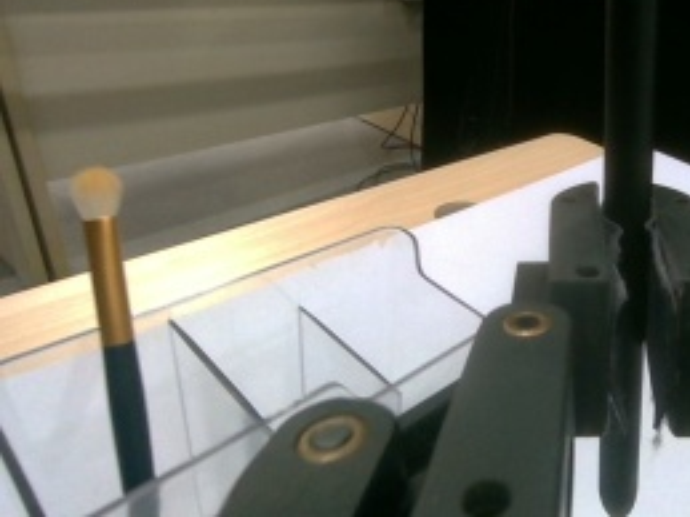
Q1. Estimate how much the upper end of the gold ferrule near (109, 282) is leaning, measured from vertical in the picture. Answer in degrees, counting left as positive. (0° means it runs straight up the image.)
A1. 8

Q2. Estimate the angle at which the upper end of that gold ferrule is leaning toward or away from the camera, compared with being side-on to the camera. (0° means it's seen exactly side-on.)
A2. Toward by 4°

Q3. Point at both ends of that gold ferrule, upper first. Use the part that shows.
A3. (99, 219) and (118, 345)

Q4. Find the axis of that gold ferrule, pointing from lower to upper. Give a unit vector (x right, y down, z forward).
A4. x=-0.14, y=-0.99, z=-0.09

